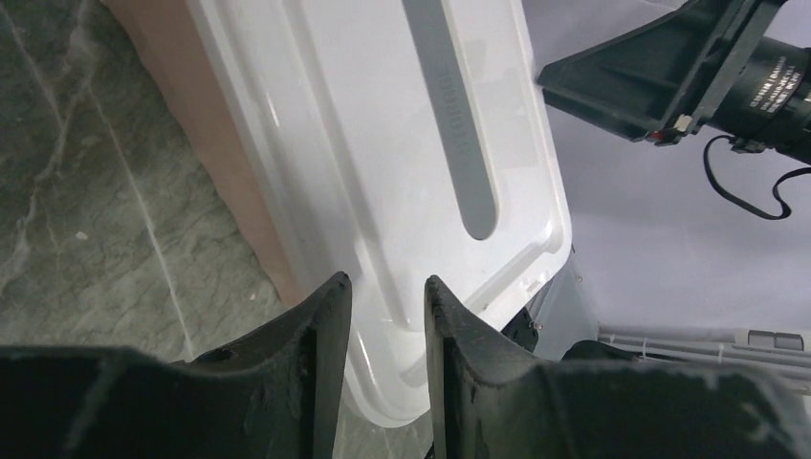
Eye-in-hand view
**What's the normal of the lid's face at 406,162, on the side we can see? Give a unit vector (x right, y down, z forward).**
[0.70, -0.03, -0.72]

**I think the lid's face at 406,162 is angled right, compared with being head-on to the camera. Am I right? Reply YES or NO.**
YES

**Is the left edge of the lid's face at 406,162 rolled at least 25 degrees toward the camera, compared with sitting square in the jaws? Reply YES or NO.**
YES

